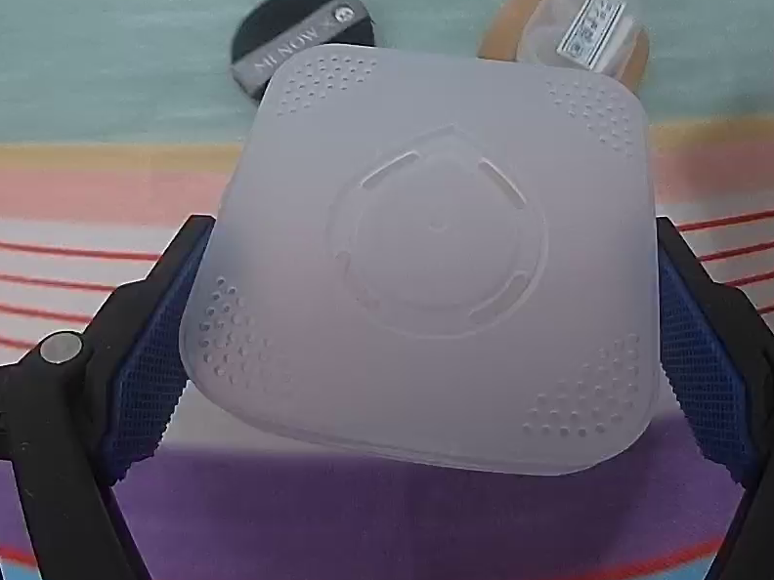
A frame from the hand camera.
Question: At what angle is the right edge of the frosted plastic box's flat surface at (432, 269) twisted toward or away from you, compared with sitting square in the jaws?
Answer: 1° toward

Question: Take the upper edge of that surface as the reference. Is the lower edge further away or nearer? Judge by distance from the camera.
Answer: nearer

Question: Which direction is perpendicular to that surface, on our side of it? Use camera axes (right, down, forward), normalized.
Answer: (-0.06, -0.25, -0.97)

